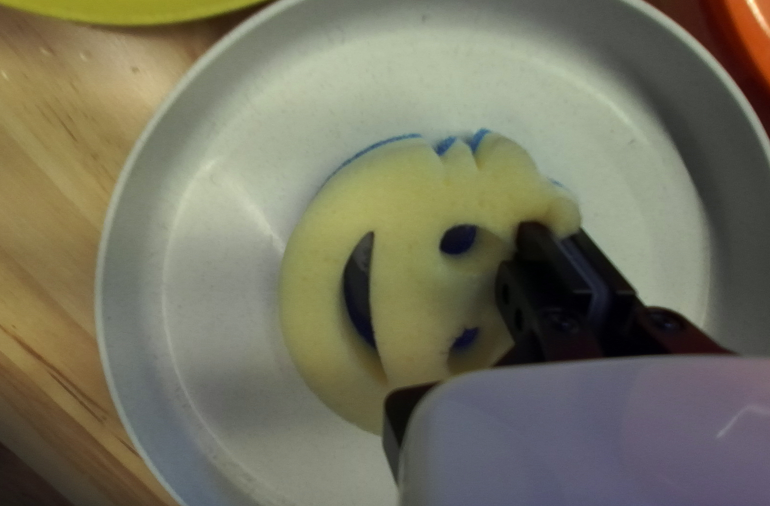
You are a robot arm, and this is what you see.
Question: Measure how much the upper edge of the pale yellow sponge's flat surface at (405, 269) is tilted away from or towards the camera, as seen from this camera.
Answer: towards by 19°

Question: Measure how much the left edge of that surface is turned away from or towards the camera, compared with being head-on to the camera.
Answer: 0°

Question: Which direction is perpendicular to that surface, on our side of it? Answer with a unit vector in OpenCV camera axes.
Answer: x=-0.04, y=0.29, z=-0.96

